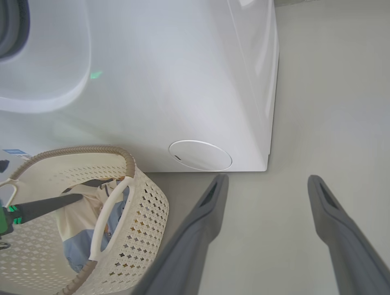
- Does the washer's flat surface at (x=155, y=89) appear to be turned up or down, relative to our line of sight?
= Down.
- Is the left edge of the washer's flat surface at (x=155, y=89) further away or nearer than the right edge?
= Further away.
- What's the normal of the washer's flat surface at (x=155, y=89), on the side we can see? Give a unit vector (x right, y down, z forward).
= [-0.26, 0.83, -0.49]
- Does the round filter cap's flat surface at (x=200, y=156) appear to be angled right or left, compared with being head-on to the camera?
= Left.
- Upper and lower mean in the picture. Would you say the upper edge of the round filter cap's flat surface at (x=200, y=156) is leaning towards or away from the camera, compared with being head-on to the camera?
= Towards the camera.
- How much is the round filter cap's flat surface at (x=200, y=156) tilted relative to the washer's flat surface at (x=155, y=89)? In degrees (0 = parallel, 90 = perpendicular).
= 1°.
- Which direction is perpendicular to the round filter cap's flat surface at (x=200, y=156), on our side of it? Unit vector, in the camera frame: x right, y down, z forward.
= [-0.26, 0.83, -0.49]
